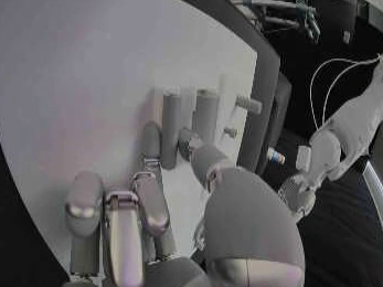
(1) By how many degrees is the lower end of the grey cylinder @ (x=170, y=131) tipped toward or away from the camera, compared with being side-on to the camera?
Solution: Away from the camera by 21 degrees.
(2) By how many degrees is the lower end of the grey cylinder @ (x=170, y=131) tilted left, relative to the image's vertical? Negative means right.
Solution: 4
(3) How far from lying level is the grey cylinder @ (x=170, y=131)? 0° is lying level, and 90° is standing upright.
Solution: 2 degrees.
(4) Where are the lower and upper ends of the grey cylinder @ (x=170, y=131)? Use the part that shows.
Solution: (x=167, y=169) and (x=173, y=92)
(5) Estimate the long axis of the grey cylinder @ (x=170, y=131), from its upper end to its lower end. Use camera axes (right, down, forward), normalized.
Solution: (-0.15, 0.91, 0.38)
